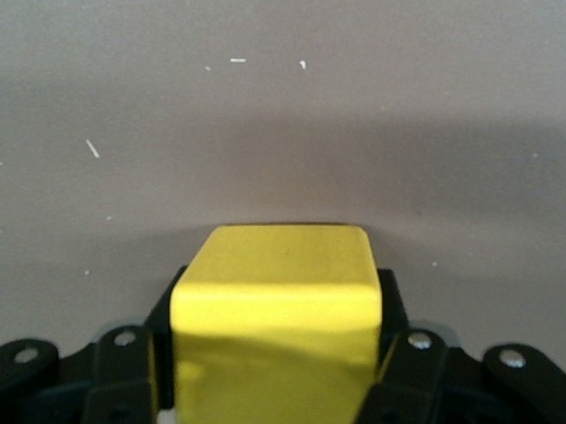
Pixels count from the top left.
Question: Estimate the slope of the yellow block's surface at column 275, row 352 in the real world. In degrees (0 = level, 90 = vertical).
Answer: 5°

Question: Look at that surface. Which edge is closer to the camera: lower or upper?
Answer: upper

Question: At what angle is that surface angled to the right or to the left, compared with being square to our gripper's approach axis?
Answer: 2° right

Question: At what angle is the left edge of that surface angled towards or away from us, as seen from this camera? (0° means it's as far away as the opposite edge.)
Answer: 2° away

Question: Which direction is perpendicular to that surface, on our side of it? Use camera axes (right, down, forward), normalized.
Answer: [-0.03, 0.25, -0.97]

